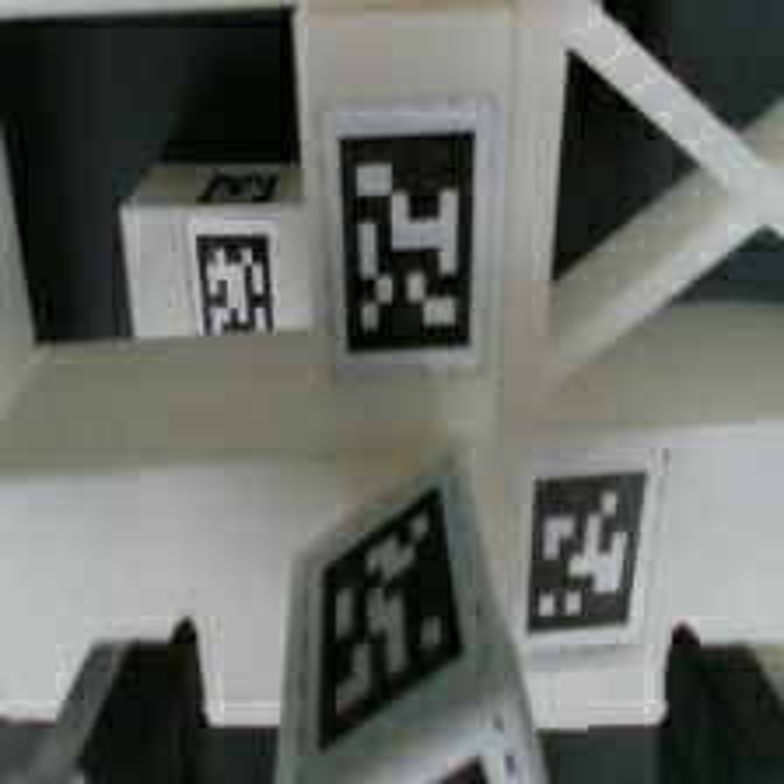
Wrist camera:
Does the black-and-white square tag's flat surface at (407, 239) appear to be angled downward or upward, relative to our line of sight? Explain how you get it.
Normal (right, down, forward): x=0.04, y=0.47, z=-0.88
Result: down
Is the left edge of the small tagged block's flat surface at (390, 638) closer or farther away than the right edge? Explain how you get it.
Normal (right, down, forward): x=-0.41, y=-0.76, z=-0.50
Result: farther away
